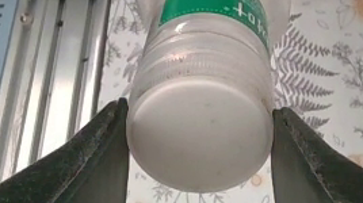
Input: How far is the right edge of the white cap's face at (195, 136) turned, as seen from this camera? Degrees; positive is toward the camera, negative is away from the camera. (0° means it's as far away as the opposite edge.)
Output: 1
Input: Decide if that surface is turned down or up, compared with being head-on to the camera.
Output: Down.
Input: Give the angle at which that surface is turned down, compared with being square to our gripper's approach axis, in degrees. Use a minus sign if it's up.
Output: -24
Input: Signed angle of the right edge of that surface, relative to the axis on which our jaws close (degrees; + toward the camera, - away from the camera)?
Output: -1
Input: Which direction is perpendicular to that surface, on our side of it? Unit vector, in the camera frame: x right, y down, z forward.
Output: x=-0.04, y=0.52, z=-0.85
